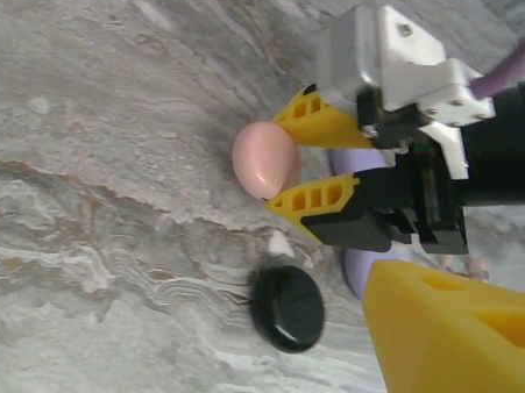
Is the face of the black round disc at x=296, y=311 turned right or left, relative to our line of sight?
right

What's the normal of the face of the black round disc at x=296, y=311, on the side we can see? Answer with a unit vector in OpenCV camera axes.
(0.66, -0.25, -0.71)

